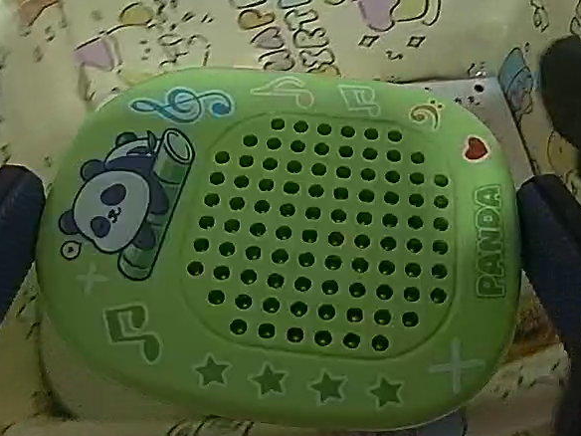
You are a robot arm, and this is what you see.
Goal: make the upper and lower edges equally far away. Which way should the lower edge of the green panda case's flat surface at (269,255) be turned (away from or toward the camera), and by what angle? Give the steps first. Normal (right, down, forward): (0.00, -0.36, -0.93)
Result: Turn it 18 degrees away from the camera.
